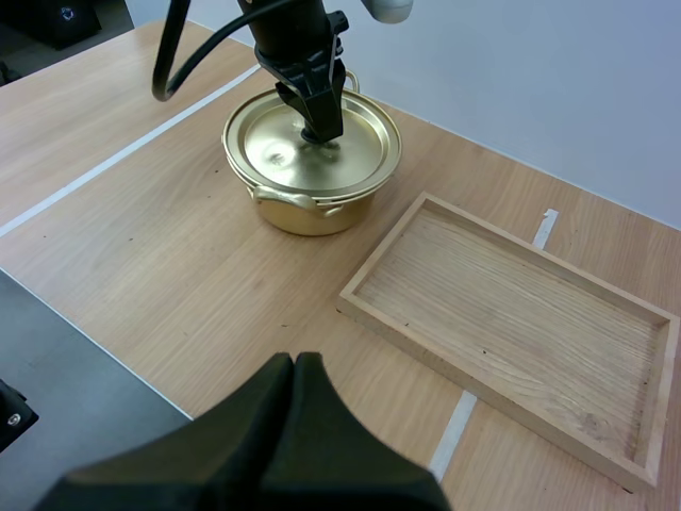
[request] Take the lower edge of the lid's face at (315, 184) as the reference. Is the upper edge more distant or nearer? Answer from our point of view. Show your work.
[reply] Normal (right, down, forward): (0.04, -0.59, -0.81)
Result: More distant
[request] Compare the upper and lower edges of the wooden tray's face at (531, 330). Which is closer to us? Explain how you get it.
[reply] Normal (right, down, forward): (0.06, -0.59, -0.80)
Result: The lower edge
